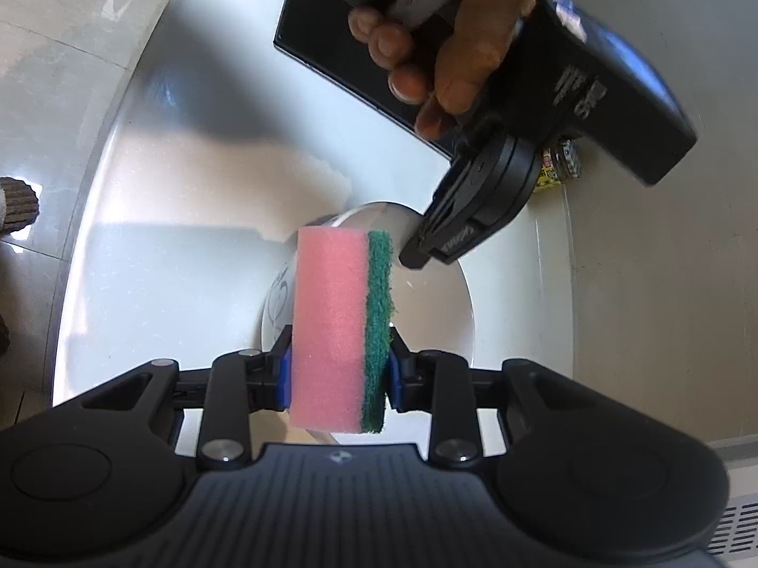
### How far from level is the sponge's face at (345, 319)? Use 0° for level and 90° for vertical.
46°

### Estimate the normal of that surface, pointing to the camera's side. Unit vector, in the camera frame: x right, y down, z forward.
(0.01, -0.03, -1.00)

